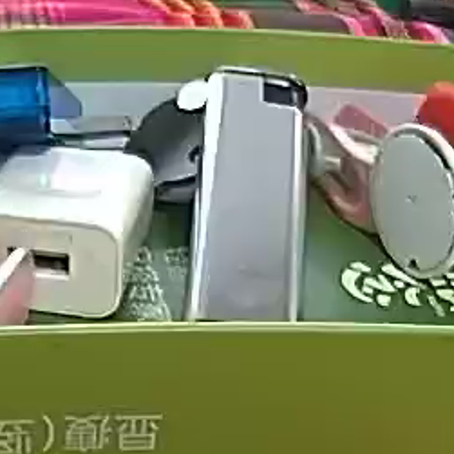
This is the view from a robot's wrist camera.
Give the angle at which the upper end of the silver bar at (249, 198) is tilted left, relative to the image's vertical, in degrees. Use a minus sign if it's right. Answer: -4
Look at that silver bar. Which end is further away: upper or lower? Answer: The upper end
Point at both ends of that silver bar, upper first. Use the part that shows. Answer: (257, 72) and (238, 325)
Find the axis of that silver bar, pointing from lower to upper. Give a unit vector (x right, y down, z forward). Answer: [0.08, -0.72, 0.69]
